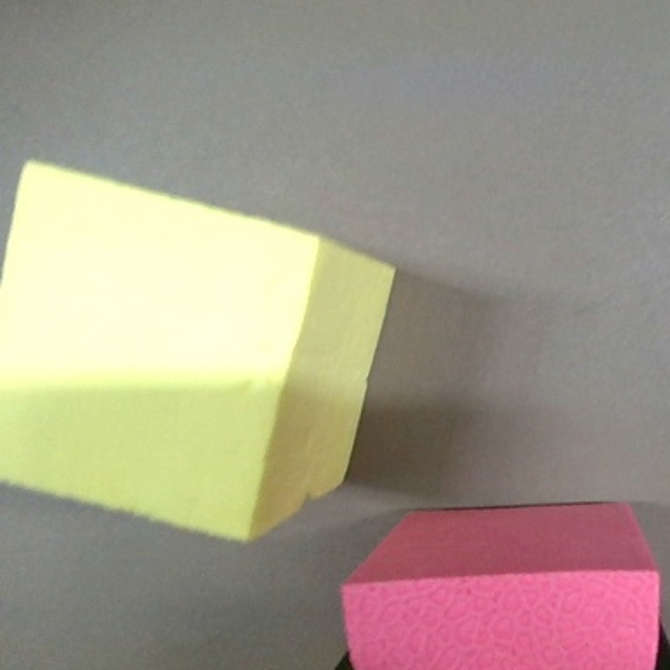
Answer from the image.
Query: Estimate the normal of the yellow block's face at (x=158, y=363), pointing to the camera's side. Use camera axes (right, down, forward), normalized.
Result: x=-0.31, y=-0.01, z=-0.95
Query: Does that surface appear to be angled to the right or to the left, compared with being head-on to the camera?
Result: left
